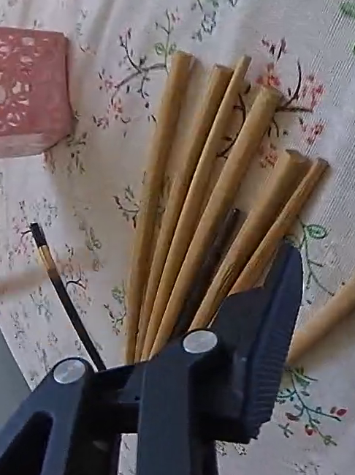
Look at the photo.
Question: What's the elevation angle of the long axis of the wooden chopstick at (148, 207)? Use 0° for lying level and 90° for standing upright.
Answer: 1°

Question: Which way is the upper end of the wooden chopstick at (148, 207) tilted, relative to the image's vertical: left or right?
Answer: right

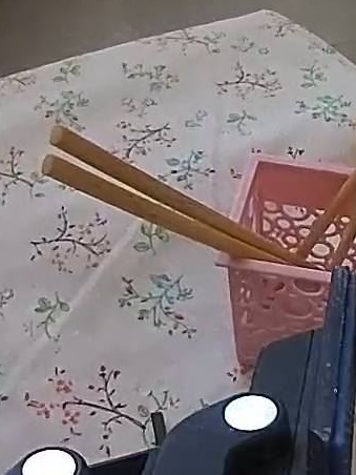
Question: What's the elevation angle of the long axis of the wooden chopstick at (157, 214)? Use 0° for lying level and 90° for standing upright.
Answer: 50°

